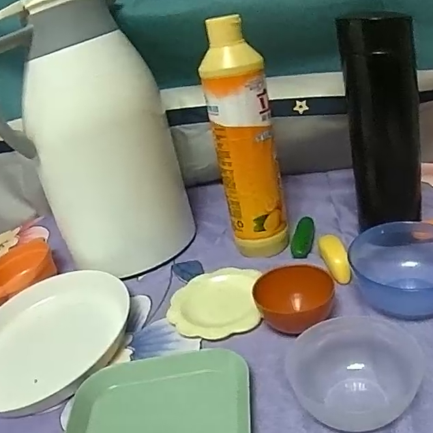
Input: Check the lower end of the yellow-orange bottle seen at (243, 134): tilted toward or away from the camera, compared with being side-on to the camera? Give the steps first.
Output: Ends: lower (264, 256); upper (221, 16)
Axis, upper to lower (right, down, forward): x=0.20, y=0.90, z=0.39
Result: away
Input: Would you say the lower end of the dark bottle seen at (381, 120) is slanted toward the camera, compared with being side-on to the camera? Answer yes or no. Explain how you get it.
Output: Ends: lower (390, 229); upper (368, 13)
Axis, upper to lower (right, down, forward): x=0.24, y=0.89, z=0.39
Result: no
